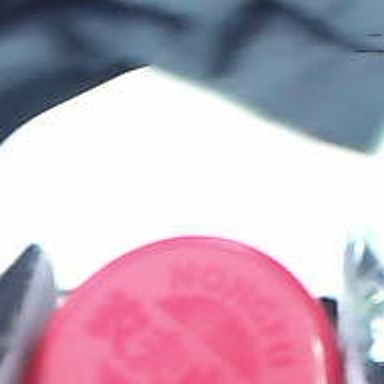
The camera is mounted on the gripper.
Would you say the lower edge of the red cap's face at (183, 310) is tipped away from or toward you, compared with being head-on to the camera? Toward me
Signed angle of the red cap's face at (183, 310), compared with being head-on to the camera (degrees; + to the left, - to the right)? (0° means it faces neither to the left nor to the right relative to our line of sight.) 5
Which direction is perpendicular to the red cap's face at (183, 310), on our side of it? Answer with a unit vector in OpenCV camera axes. (-0.07, -0.55, -0.83)
